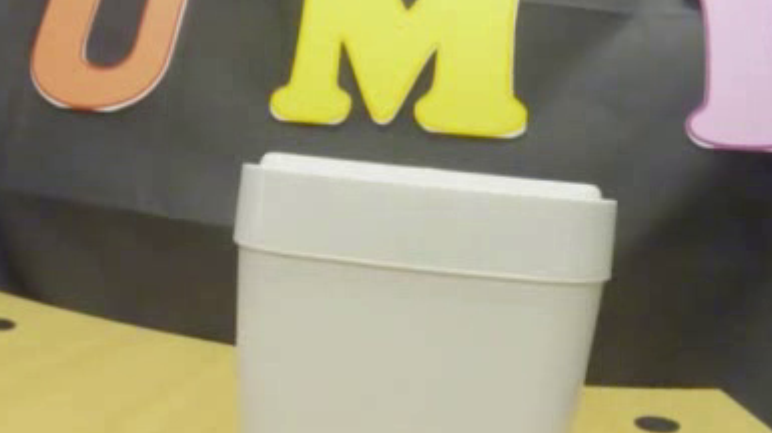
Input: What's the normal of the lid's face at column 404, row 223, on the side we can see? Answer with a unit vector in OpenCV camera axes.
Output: [-0.12, 0.15, -0.98]
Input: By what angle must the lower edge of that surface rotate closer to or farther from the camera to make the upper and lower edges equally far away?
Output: turn it 9° closer to the camera
